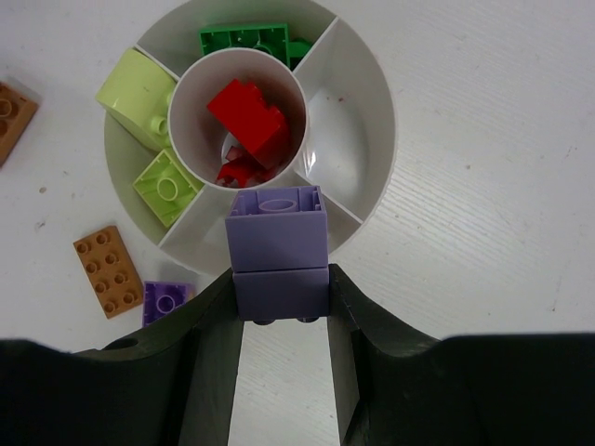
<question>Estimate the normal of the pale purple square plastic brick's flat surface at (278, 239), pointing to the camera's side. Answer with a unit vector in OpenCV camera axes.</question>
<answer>[-0.01, 0.37, -0.93]</answer>
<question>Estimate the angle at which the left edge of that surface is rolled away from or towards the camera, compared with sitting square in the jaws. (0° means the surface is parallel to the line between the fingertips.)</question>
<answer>0 degrees</answer>
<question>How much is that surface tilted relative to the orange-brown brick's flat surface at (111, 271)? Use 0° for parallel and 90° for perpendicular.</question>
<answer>24 degrees</answer>
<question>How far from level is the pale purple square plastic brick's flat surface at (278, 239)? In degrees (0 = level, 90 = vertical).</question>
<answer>21 degrees</answer>
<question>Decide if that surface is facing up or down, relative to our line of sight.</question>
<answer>down</answer>
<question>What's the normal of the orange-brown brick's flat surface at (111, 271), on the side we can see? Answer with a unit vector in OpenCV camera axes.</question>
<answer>[-0.01, -0.03, -1.00]</answer>
